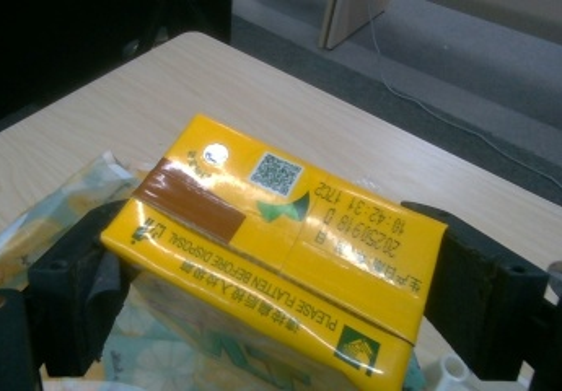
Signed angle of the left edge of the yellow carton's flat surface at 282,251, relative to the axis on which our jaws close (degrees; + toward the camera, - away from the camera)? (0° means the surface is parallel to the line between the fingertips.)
1
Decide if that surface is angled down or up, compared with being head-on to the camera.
Up.
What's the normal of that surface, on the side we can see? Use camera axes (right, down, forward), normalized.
[0.15, -0.48, -0.87]
